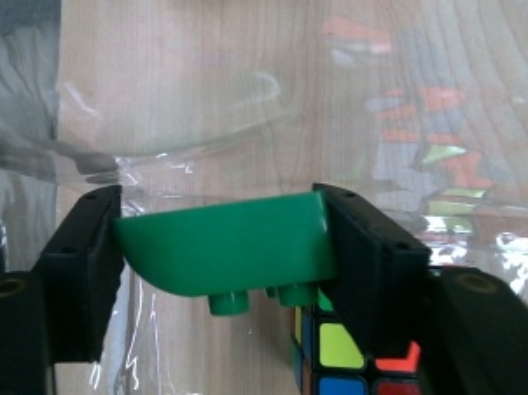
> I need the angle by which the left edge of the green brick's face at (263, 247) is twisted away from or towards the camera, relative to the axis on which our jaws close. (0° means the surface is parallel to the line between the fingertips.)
Towards by 2 deg.
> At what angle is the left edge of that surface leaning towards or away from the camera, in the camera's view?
Towards by 14 deg.
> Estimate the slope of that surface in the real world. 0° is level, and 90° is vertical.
11 deg.
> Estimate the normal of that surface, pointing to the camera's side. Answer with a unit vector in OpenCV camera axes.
[0.25, -0.02, -0.97]
